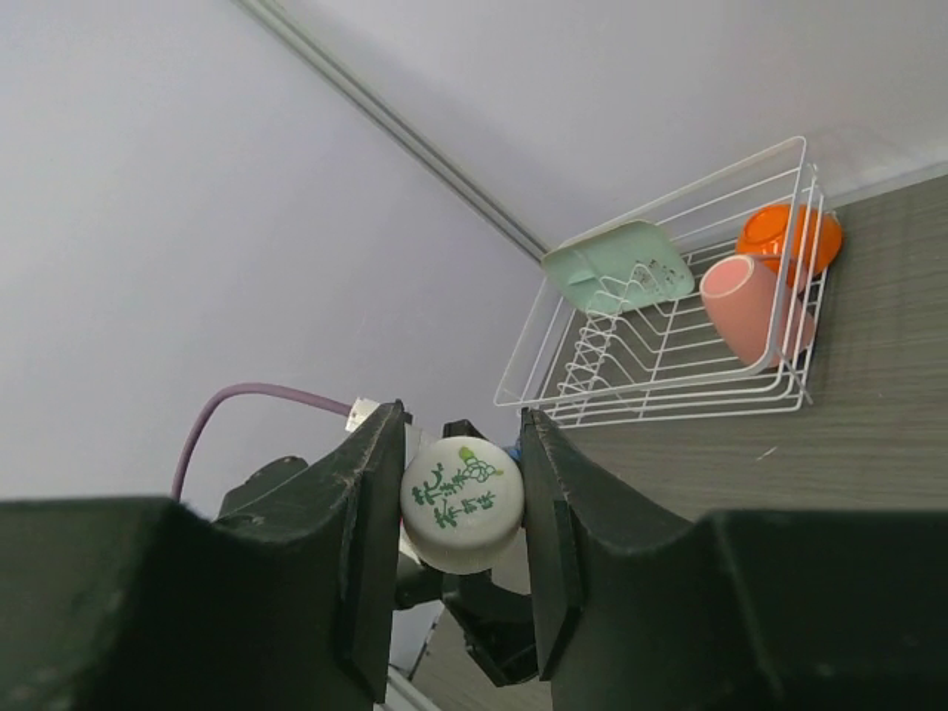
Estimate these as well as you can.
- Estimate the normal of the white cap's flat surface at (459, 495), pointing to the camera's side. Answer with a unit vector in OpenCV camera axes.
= x=0.07, y=-0.67, z=-0.74
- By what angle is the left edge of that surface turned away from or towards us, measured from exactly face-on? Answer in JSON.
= {"direction": "towards", "degrees": 3}
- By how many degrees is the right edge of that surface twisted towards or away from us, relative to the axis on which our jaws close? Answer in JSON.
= {"direction": "away", "degrees": 4}
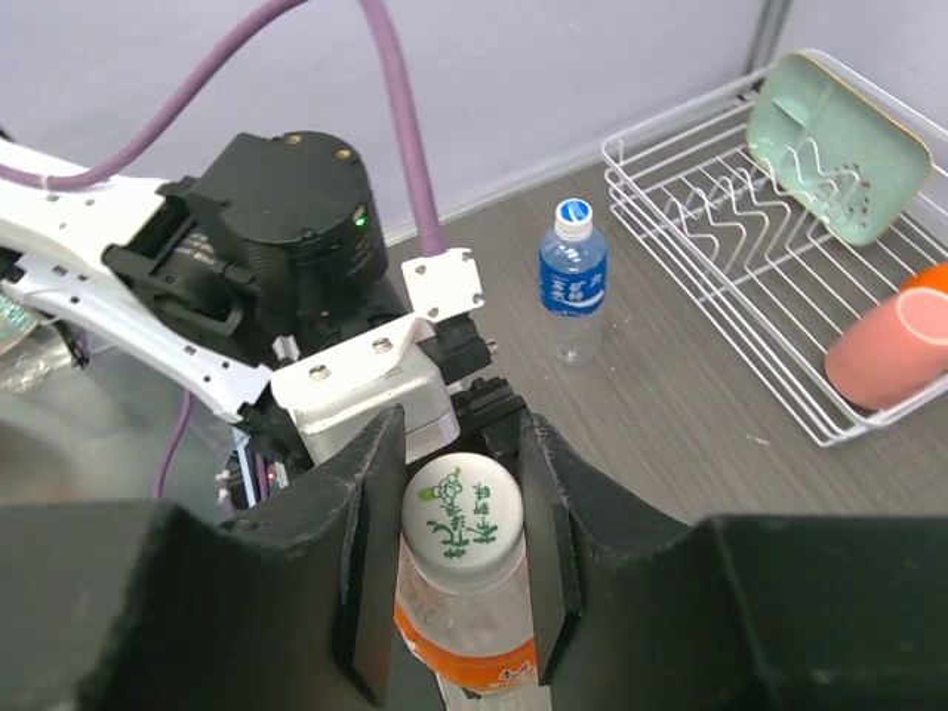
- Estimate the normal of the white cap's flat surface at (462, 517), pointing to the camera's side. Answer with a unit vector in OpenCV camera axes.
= x=-0.07, y=-0.45, z=-0.89
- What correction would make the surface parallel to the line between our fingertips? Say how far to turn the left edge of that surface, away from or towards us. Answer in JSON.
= {"turn": "towards", "degrees": 4}
